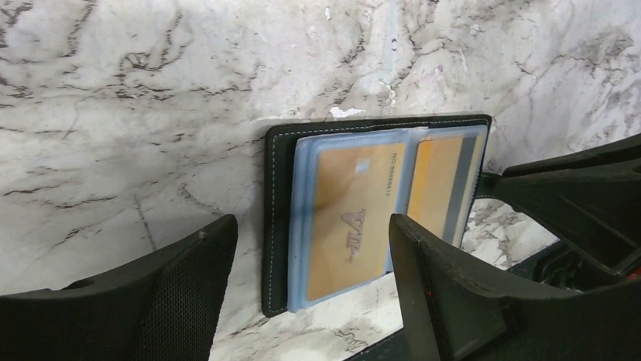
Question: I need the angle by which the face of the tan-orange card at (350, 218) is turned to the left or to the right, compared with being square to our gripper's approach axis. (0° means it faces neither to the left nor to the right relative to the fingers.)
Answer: 33° right

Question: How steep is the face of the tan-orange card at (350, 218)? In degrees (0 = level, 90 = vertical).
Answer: 1°

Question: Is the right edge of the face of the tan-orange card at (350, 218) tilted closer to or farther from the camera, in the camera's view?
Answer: Farther

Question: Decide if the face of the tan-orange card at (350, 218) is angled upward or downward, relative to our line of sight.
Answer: Down

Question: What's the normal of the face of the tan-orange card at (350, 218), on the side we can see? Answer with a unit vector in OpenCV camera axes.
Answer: x=0.50, y=0.34, z=-0.80

